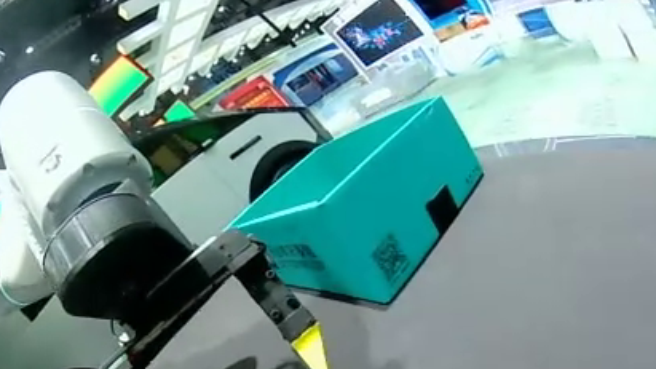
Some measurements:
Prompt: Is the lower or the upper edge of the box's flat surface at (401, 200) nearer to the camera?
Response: Lower.

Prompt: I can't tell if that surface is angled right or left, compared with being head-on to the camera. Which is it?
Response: Right.

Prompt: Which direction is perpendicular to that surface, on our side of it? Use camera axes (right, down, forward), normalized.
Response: x=0.54, y=-0.18, z=-0.82

